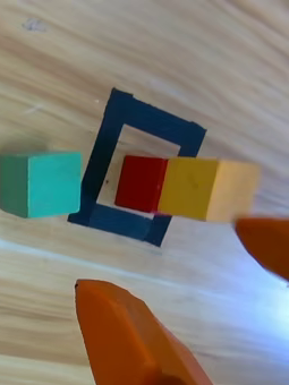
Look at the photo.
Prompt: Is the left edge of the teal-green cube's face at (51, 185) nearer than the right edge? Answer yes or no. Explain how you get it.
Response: Normal (right, down, forward): (0.68, 0.14, -0.72)
Result: yes

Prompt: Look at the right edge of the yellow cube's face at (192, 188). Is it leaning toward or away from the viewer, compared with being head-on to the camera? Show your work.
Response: Normal (right, down, forward): (-0.70, -0.07, -0.71)
Result: toward the viewer

